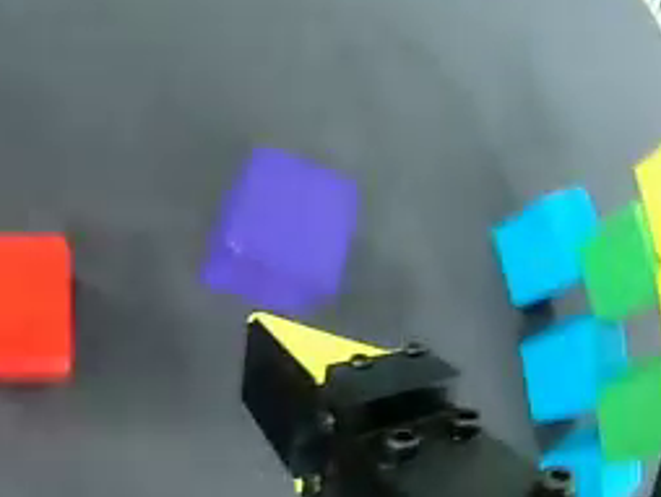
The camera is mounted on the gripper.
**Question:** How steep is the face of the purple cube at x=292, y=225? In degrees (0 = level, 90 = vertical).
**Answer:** 1°

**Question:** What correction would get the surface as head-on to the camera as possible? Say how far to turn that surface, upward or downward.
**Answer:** Turn it downward by 22°

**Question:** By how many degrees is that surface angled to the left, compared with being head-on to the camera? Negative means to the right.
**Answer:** -24

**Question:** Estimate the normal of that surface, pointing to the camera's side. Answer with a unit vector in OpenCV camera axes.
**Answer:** (0.44, -0.30, -0.85)

